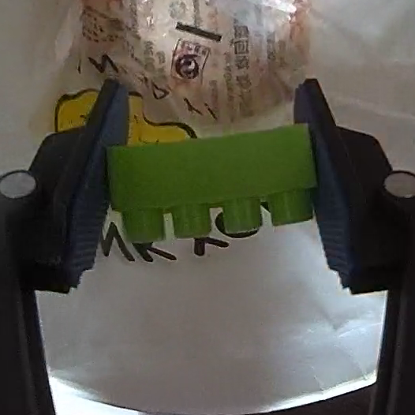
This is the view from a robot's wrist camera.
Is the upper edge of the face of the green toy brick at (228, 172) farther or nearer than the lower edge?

Farther

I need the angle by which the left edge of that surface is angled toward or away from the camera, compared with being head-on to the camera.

0°

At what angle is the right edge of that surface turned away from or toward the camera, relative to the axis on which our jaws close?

Toward the camera by 2°

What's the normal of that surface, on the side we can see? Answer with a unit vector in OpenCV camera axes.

[-0.04, -0.11, -0.99]

